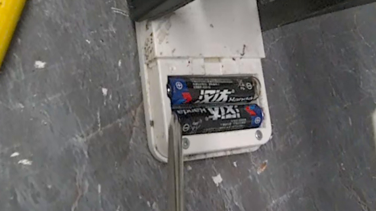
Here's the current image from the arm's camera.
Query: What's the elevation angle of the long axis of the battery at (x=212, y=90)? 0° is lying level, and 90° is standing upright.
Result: 3°
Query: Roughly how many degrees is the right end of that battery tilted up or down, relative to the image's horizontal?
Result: 1° up
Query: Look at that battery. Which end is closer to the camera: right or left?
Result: left
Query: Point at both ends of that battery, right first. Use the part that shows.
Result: (x=258, y=90) and (x=166, y=90)
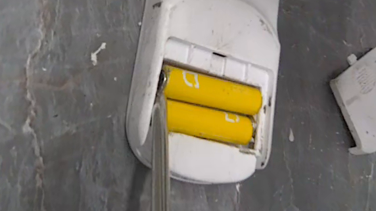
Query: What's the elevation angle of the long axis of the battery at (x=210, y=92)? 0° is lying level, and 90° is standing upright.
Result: 15°
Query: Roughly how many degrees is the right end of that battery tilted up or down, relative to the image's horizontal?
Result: 14° down
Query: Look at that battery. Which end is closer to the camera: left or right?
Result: left
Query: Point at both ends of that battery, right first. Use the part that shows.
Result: (x=261, y=105) and (x=161, y=79)
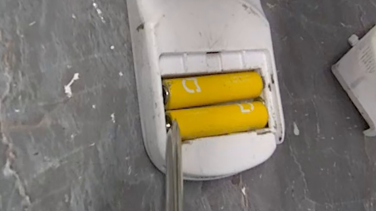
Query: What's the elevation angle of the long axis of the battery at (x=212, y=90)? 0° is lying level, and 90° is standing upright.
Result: 10°
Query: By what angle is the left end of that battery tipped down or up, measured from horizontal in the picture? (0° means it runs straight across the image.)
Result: 7° down
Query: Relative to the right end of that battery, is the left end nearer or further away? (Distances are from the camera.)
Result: nearer
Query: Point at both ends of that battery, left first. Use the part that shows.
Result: (x=163, y=96) and (x=263, y=83)
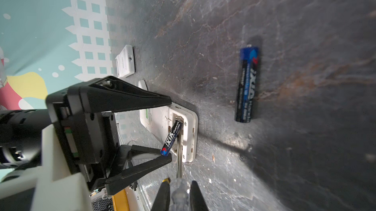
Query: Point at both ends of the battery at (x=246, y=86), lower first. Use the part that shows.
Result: (x=242, y=122) and (x=251, y=46)
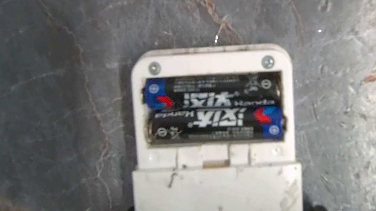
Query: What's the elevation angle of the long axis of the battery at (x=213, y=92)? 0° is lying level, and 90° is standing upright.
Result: 0°
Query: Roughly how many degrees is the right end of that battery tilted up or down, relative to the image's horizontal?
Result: 3° up
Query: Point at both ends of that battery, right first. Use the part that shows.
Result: (x=281, y=88) and (x=144, y=95)
